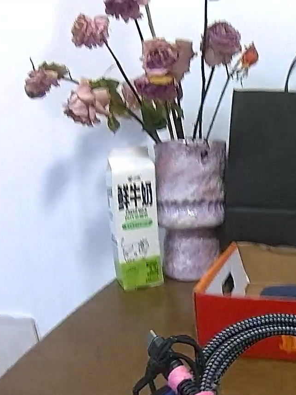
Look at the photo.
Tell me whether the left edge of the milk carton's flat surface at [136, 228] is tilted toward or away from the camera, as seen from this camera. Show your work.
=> Normal (right, down, forward): (0.25, 0.05, -0.97)
Result: Toward
